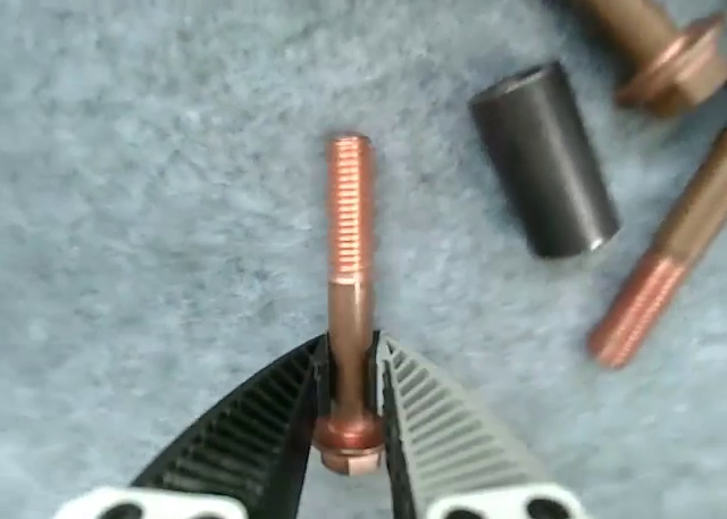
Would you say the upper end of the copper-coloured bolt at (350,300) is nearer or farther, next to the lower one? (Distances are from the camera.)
nearer
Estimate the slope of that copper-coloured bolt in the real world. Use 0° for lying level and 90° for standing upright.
2 degrees
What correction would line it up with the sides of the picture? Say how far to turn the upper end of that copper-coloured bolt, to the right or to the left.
turn it left by 1 degree
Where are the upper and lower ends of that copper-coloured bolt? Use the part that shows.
(353,134) and (347,474)
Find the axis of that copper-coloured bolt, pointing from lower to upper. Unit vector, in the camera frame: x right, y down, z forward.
x=0.02, y=-0.96, z=-0.27
